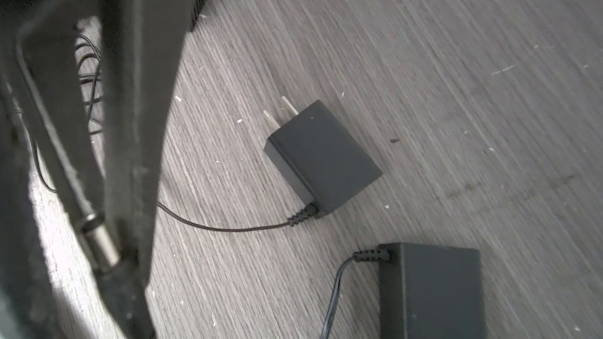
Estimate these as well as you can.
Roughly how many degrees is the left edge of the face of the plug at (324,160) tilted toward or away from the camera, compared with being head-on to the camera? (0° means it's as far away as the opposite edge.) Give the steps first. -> Normal (right, down, forward): [0.19, -0.24, -0.95]
Result: 15° toward
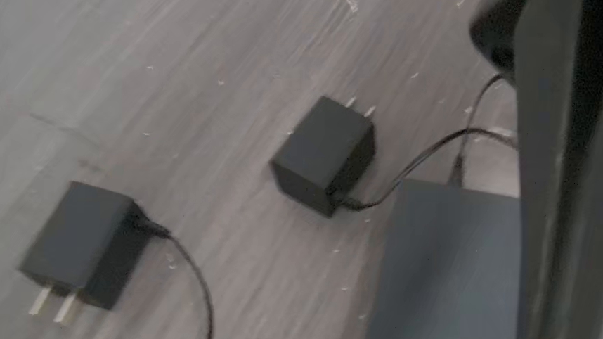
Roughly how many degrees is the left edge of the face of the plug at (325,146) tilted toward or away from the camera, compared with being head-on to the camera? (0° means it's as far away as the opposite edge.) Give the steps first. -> Normal (right, down, forward): [-0.16, -0.64, -0.75]
Result: 9° away
